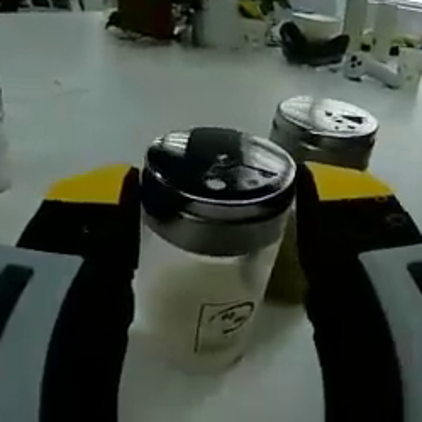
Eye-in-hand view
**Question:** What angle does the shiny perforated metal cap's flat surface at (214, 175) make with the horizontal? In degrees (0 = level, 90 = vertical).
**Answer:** 1 degree

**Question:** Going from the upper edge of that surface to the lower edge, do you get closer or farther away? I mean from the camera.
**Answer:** closer

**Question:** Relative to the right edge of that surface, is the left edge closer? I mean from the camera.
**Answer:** yes

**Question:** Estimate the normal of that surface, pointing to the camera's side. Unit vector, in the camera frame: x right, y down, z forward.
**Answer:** [0.11, -0.76, -0.63]

